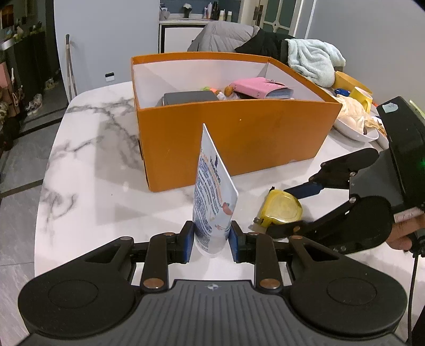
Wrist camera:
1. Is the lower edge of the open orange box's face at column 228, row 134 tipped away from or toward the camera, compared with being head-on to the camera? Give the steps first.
Normal (right, down, forward): x=0.36, y=0.71, z=-0.60
Result: Away from the camera
